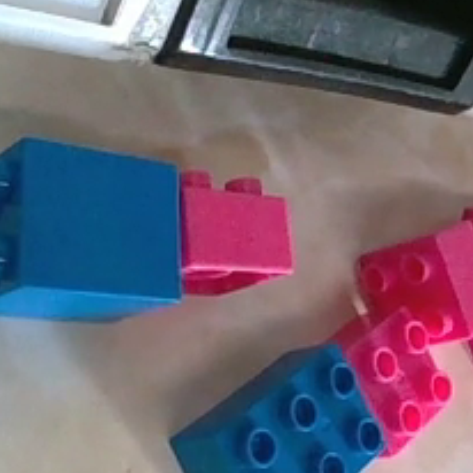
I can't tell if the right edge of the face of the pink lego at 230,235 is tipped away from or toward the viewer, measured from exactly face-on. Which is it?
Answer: Away.
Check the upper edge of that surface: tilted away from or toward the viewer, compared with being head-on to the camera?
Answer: Away.
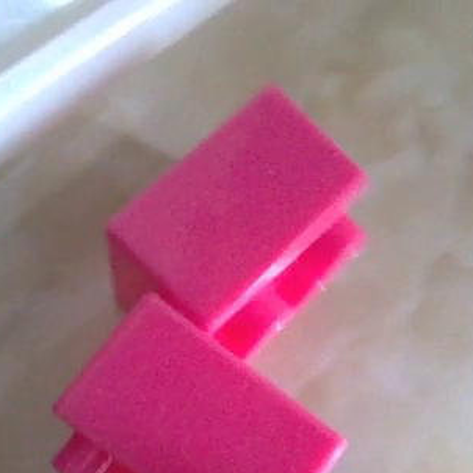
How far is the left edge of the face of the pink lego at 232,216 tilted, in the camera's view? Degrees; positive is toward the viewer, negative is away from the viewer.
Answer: 8
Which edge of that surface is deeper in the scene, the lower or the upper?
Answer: Upper.
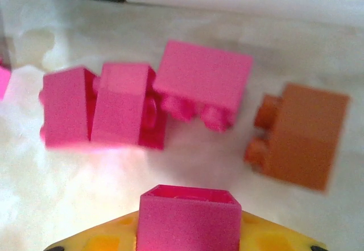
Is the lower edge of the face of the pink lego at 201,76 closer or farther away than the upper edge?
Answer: Closer.
